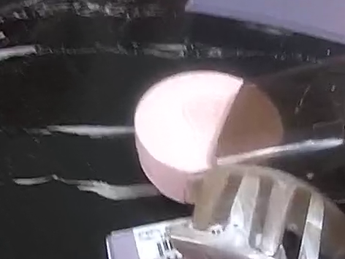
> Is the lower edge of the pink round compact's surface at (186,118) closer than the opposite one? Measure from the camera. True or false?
true
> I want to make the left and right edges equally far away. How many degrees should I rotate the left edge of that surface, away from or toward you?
0°
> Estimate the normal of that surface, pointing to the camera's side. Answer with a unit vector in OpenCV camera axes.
[-0.02, -0.67, -0.74]
